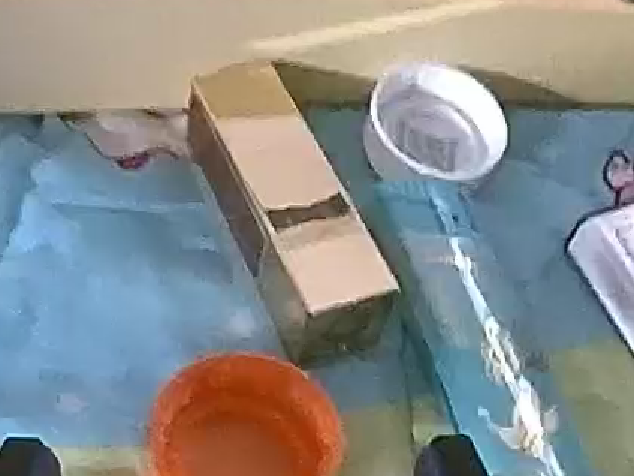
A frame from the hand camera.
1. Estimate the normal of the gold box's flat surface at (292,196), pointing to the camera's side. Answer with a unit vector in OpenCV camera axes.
x=0.18, y=-0.60, z=-0.78
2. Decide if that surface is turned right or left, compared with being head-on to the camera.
right
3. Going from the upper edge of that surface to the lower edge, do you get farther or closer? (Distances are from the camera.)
closer
